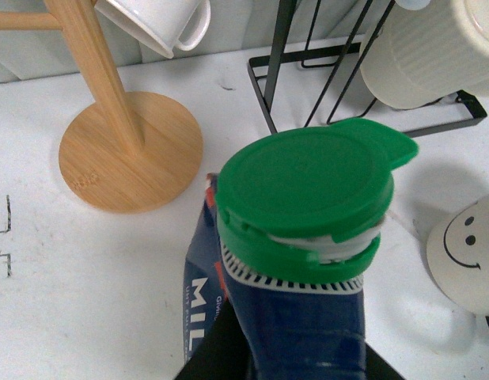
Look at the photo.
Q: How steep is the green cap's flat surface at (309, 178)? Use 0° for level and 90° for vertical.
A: 28 deg
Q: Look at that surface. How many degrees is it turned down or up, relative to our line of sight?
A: up by 47 deg
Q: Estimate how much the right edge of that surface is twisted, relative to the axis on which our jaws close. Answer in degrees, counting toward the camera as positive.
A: 16
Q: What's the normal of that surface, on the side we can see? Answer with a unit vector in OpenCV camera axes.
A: [-0.23, -0.70, -0.67]
